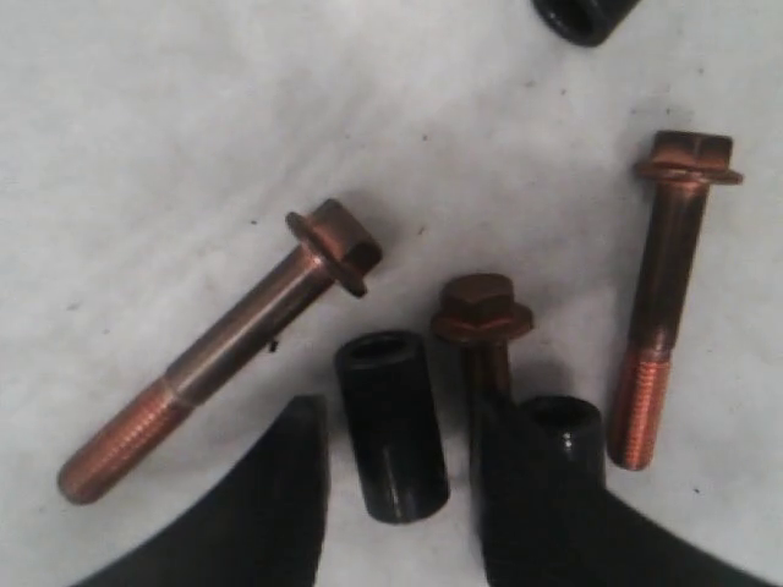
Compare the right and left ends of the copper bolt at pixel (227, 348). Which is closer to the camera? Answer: Right.
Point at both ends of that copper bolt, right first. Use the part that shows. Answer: (359, 223) and (66, 498)
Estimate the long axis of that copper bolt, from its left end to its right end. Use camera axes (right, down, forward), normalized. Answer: [0.73, -0.67, -0.13]
